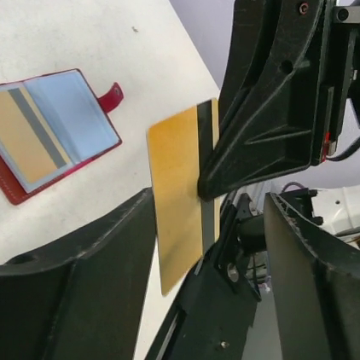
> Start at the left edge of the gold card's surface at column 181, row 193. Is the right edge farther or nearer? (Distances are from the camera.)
Farther.
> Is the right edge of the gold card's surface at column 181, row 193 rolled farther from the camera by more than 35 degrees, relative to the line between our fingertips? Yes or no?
Yes.
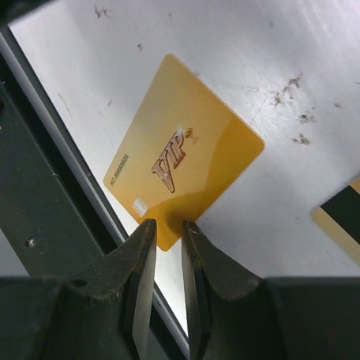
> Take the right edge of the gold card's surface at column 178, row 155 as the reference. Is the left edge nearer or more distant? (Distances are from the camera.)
More distant.
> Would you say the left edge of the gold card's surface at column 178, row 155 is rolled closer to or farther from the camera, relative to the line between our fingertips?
Farther.
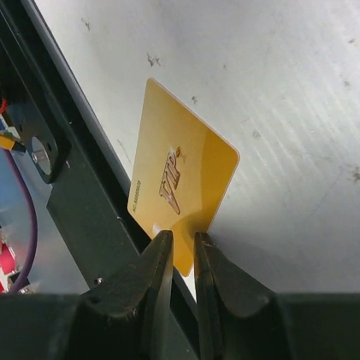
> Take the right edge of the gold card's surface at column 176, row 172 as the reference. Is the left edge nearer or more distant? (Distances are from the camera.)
More distant.
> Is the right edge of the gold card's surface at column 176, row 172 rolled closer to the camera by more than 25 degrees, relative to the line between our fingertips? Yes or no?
Yes.
